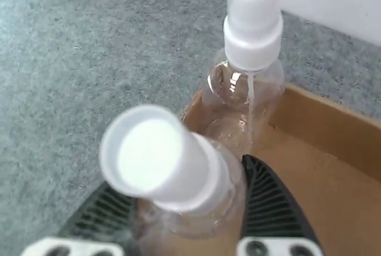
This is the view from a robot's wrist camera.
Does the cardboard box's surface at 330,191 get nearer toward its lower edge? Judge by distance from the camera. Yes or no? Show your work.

Normal (right, down, forward): x=-0.03, y=-0.41, z=-0.91
Result: Yes.

